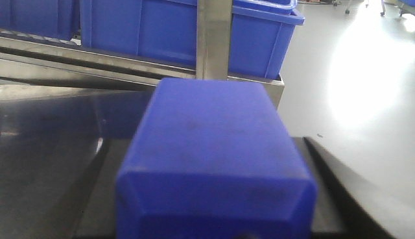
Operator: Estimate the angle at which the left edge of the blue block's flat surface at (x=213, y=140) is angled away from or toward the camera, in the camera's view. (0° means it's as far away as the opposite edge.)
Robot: toward by 6°
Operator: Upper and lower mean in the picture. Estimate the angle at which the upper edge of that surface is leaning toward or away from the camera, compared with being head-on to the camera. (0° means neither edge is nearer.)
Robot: away by 56°
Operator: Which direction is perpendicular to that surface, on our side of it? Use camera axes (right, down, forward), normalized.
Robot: (0.05, -0.86, -0.50)
